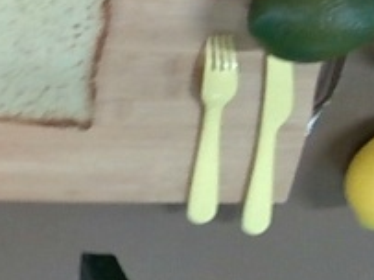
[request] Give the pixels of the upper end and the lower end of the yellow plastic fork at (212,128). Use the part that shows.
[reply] (223,35) and (199,224)
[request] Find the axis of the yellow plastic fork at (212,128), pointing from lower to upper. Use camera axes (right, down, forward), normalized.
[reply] [0.11, -0.84, -0.53]
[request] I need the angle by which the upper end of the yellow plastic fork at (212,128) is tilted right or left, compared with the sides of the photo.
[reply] Right by 7 deg.
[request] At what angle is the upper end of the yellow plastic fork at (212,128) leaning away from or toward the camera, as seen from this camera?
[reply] Toward the camera by 32 deg.
